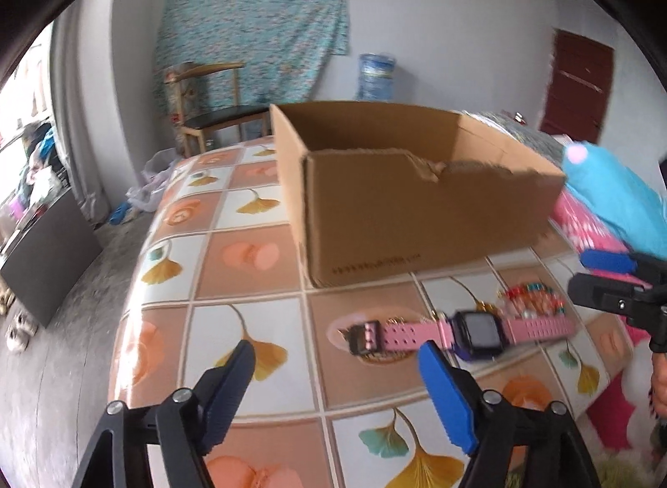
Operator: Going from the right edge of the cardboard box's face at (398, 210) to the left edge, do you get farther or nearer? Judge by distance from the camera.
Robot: Nearer.
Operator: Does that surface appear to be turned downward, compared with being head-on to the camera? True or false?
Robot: True.
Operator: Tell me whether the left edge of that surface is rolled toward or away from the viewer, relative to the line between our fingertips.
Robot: Toward the viewer.
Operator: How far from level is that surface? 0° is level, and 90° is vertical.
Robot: 88 degrees.
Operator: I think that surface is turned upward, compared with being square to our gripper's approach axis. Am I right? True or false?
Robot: False.
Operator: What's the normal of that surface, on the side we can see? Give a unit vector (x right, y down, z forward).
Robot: (0.25, 0.66, -0.70)
